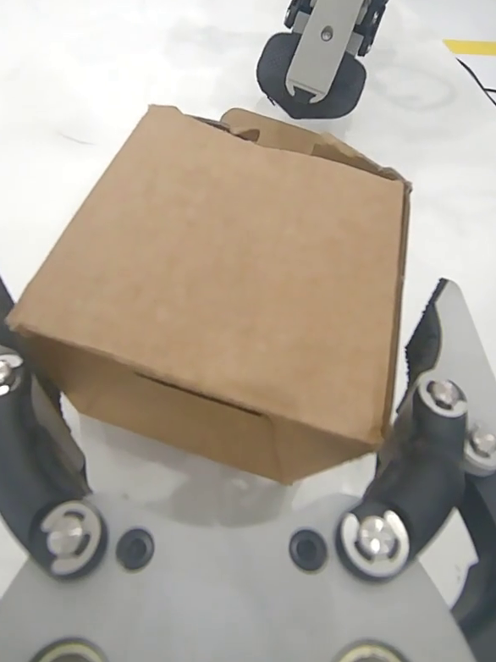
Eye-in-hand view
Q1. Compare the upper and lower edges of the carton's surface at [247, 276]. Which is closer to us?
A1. Lower

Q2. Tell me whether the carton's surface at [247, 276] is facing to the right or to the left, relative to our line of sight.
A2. Right

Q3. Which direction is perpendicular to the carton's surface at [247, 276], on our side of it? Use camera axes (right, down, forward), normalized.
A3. (0.15, -0.44, -0.89)

